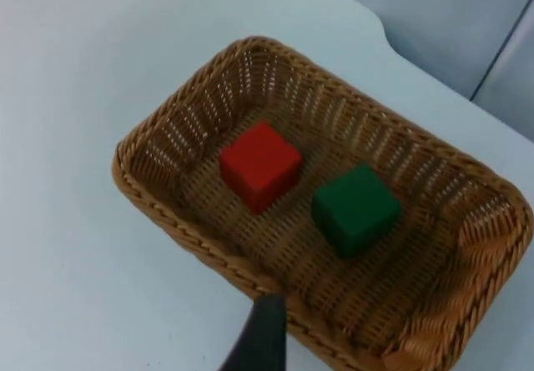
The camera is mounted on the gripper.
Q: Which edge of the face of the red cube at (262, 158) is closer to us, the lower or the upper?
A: lower
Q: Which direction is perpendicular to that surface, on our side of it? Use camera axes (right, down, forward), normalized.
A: [0.00, -0.45, -0.89]
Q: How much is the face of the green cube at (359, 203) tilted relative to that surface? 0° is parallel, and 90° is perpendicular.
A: 1°
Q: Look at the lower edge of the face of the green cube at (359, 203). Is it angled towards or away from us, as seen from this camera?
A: towards
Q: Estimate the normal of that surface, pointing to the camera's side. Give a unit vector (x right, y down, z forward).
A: [-0.01, -0.45, -0.89]
